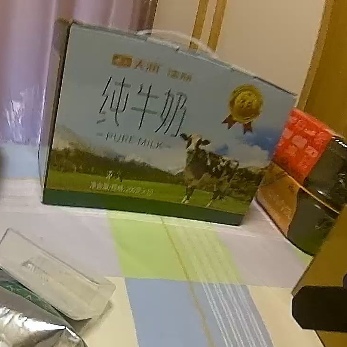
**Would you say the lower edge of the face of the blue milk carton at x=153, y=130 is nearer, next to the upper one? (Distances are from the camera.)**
no

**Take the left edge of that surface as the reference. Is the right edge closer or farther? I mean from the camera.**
farther

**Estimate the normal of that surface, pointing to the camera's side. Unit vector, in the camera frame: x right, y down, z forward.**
(0.36, 0.47, -0.81)

